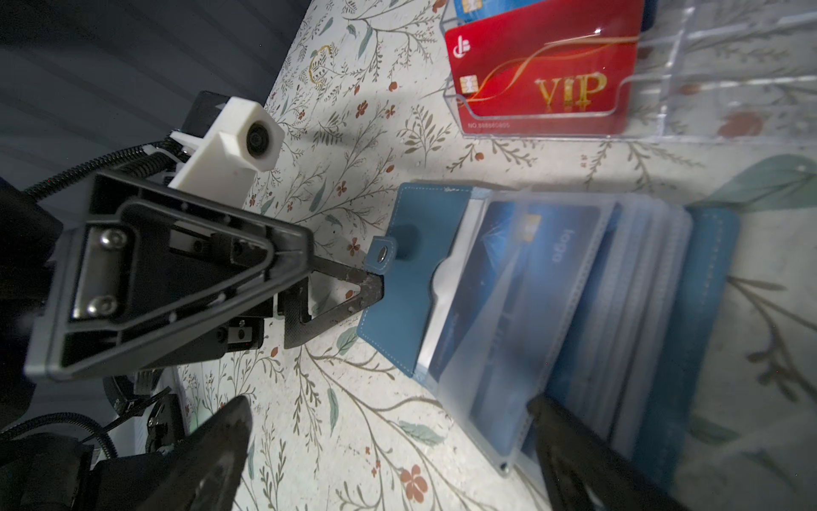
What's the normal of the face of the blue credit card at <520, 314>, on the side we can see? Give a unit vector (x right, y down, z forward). x=-0.77, y=-0.30, z=-0.57
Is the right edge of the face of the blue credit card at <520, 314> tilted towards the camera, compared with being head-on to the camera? yes
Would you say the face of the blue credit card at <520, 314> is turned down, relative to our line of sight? no
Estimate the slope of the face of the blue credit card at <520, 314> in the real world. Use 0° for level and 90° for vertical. 15 deg
